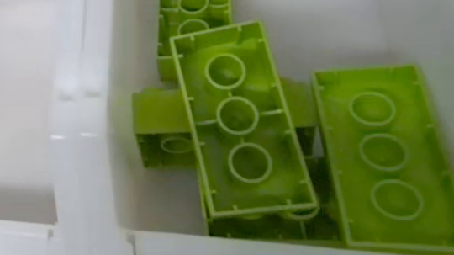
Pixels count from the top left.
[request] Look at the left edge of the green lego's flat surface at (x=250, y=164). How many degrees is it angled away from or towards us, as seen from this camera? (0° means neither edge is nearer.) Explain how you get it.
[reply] Normal (right, down, forward): x=0.15, y=-0.27, z=-0.95
Result: 10° towards
